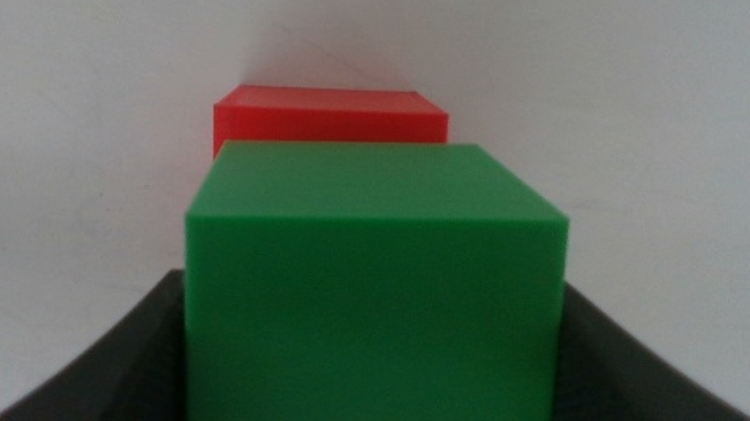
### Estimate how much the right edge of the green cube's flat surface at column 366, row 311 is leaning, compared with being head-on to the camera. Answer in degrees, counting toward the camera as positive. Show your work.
Normal (right, down, forward): (0.10, 0.24, -0.97)
Result: -5

